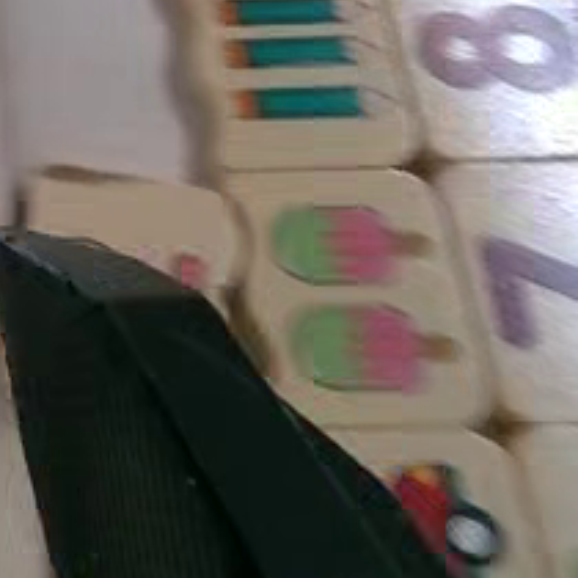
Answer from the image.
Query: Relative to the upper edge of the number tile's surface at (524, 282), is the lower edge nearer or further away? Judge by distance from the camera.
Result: nearer
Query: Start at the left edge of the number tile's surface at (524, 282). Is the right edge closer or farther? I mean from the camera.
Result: farther
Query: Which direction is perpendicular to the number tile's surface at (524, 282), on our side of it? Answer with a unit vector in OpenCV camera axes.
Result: [0.33, -0.31, -0.89]
